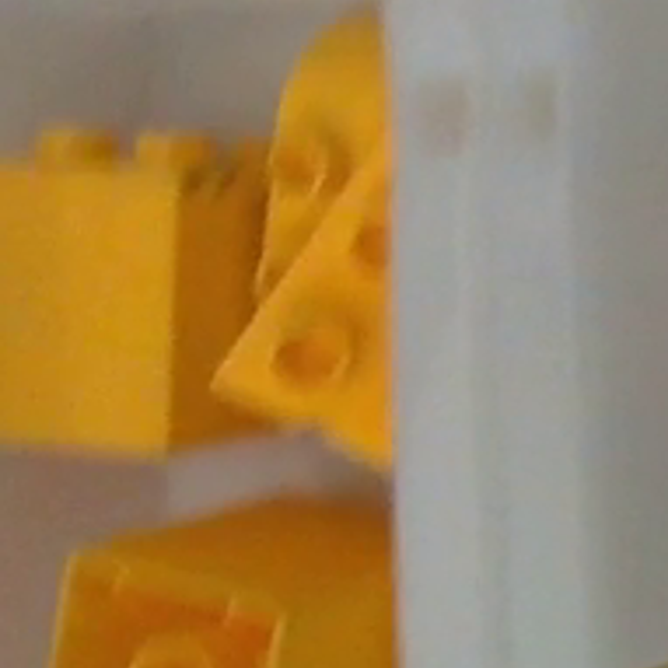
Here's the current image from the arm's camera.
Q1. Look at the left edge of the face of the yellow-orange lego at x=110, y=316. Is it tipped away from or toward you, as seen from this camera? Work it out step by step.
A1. Normal (right, down, forward): x=-0.57, y=0.07, z=-0.82
Result: away

